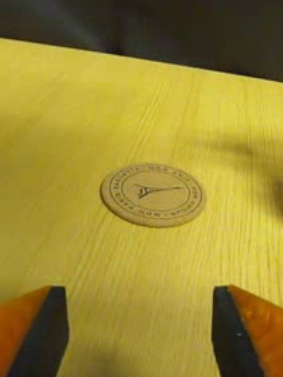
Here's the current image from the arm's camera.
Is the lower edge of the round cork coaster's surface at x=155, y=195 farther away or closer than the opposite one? Closer
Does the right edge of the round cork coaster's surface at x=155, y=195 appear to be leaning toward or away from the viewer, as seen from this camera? Away from the viewer
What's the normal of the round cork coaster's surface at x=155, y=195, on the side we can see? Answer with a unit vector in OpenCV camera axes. x=0.11, y=-0.78, z=-0.61
